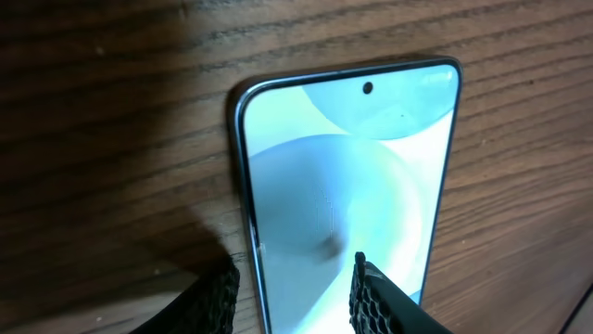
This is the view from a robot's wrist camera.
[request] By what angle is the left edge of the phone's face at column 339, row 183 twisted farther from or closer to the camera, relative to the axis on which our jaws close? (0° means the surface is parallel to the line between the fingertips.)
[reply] 24° closer.
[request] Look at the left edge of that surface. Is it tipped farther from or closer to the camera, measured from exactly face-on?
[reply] Closer.
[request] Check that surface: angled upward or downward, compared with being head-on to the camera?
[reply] Down.
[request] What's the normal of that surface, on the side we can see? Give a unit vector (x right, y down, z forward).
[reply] x=0.40, y=0.38, z=-0.84
